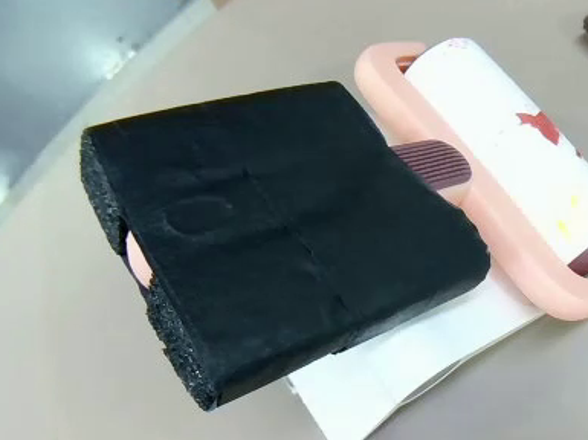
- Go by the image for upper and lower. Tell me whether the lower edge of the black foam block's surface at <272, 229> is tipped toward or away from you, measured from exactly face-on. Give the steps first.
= Normal (right, down, forward): (0.22, -0.59, -0.77)
Result: toward
